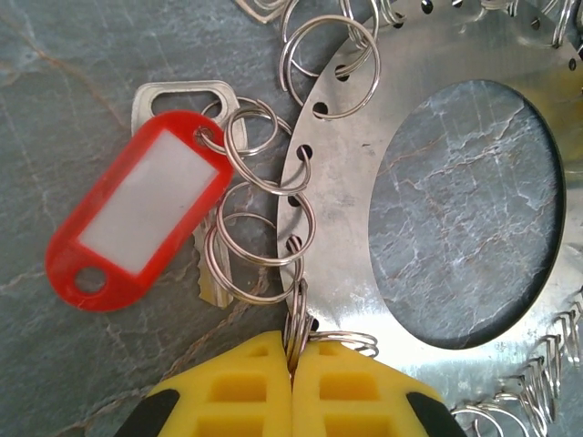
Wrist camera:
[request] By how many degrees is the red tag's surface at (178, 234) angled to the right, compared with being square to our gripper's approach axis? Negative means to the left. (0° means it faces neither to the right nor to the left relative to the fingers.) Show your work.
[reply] Normal (right, down, forward): x=0.34, y=0.10, z=-0.94
Fingers: x=0.00, y=-0.43, z=0.90
Result: 21
